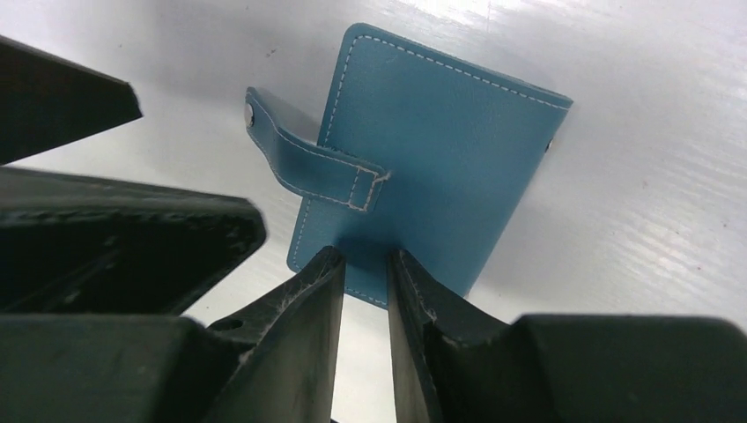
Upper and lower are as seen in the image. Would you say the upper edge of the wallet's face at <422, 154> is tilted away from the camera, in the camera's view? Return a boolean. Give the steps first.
Normal (right, down, forward): x=-0.10, y=0.42, z=-0.90
Result: false
